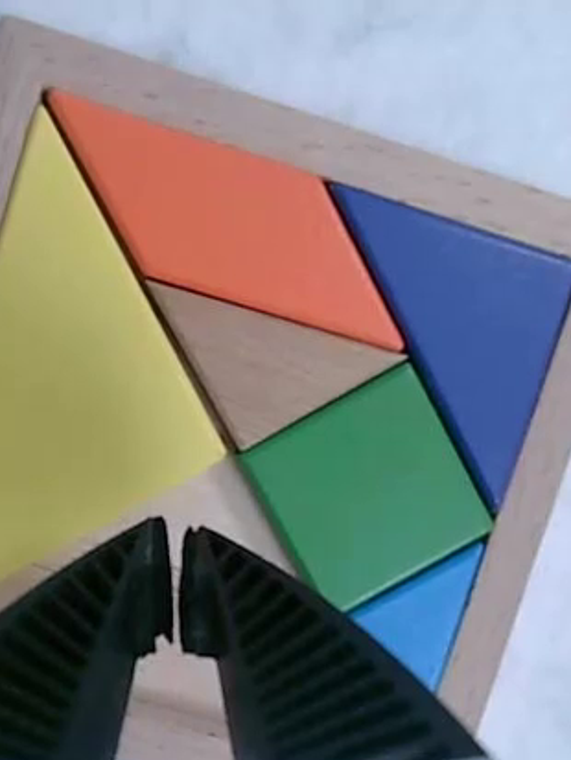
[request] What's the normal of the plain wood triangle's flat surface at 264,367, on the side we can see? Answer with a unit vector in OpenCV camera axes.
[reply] x=0.13, y=-0.03, z=-0.99
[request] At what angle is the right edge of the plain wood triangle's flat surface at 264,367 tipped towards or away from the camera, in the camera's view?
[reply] 6° away from the camera.
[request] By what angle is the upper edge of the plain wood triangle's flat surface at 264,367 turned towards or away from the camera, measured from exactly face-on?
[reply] 3° away from the camera.
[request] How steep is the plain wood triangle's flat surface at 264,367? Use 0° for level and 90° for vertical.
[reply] 2°.
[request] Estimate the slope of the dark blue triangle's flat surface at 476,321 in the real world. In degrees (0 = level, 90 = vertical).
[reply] 3°.
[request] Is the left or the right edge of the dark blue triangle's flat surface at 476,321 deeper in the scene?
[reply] The right edge.
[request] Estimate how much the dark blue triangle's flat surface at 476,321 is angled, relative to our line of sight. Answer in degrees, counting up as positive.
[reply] 6
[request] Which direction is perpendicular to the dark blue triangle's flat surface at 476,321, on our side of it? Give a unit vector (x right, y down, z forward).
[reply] x=0.16, y=-0.03, z=-0.99
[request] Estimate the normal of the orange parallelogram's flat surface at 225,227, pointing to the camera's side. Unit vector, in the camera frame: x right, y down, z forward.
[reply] x=0.13, y=-0.02, z=-0.99
